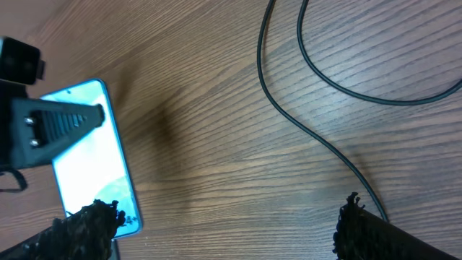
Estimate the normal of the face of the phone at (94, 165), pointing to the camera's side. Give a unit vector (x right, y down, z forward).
(-0.12, 0.02, -0.99)
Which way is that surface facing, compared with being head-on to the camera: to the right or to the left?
To the left
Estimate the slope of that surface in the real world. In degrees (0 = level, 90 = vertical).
17°
